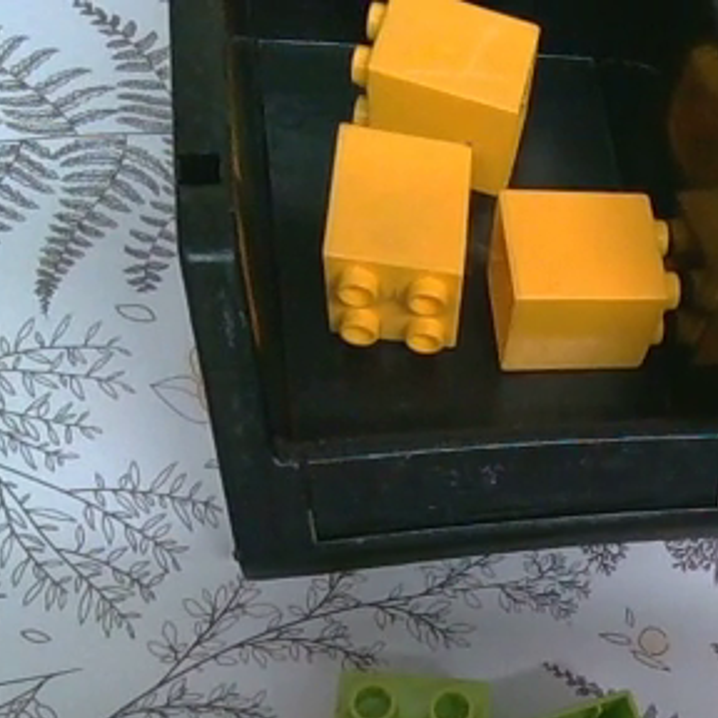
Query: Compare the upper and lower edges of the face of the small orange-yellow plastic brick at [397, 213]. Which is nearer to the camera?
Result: Lower.
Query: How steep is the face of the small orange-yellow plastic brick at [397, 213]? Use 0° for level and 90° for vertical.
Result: 1°.
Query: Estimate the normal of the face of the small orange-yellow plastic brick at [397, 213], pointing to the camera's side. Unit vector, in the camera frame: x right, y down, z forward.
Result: x=-0.02, y=-0.52, z=-0.86
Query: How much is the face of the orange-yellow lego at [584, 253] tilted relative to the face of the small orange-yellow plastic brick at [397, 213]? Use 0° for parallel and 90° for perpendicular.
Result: 1°.
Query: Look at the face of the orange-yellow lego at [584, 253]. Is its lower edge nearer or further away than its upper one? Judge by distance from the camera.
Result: Nearer.
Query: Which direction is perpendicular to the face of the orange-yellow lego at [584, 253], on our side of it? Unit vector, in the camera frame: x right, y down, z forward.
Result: x=-0.01, y=-0.50, z=-0.87
